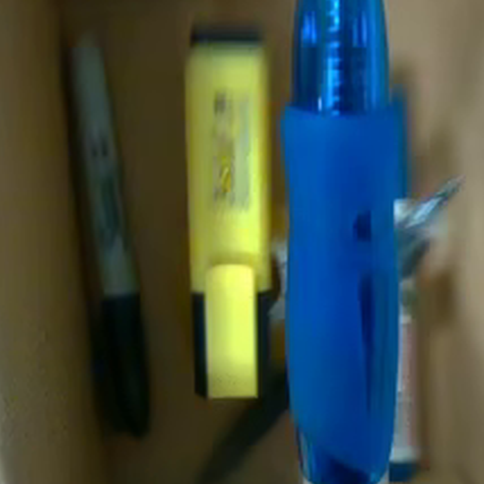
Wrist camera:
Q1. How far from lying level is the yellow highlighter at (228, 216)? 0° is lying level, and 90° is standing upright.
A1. 2°.

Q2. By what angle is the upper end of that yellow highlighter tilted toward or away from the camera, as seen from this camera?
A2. 0°.

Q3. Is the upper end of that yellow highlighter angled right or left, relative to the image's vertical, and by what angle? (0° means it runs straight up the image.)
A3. 1° left.

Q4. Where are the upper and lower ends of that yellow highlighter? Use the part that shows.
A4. (223, 28) and (233, 397)

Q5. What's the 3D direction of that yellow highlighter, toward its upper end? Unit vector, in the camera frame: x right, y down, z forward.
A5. (-0.02, -1.00, -0.03)

